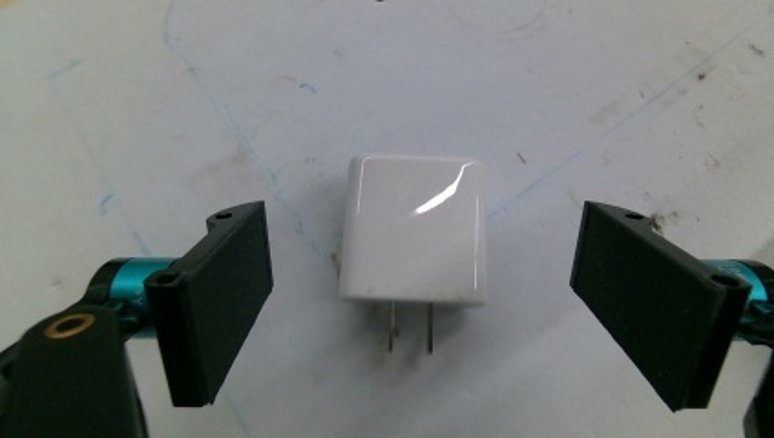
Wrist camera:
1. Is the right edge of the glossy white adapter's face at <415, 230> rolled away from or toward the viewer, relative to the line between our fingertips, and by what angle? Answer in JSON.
{"direction": "none", "degrees": 0}
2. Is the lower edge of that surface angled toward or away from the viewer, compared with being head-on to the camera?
toward
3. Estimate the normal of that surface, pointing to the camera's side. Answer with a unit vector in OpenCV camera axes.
[-0.01, -0.30, -0.95]
